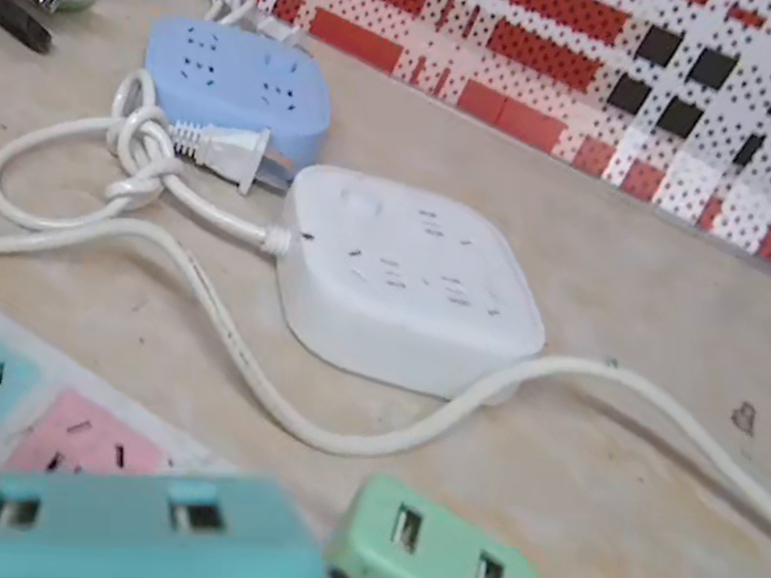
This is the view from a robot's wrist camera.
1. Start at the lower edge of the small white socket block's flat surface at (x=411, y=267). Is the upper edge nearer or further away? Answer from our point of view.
further away
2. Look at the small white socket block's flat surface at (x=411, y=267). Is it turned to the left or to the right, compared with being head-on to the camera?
right
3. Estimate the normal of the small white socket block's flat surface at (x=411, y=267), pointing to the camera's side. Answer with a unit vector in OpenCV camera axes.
x=0.40, y=-0.74, z=-0.55
